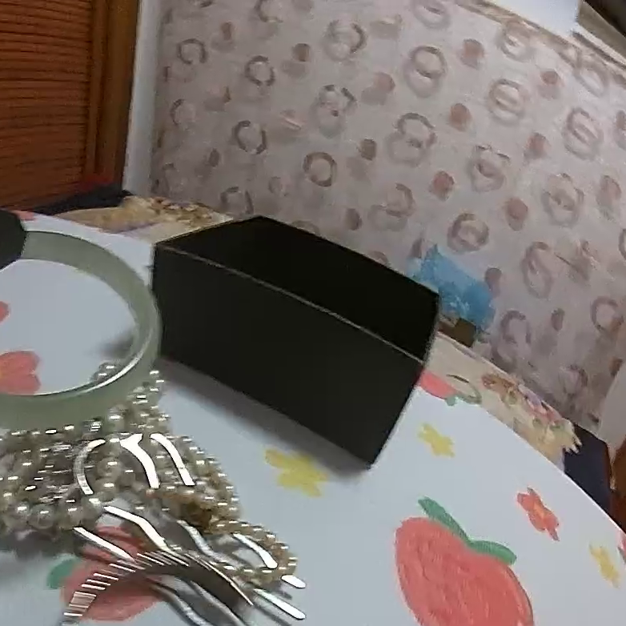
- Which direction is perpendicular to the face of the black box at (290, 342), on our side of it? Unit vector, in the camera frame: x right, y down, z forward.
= [-0.31, 0.28, -0.91]
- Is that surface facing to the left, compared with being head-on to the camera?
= Yep
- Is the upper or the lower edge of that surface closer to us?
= The upper edge
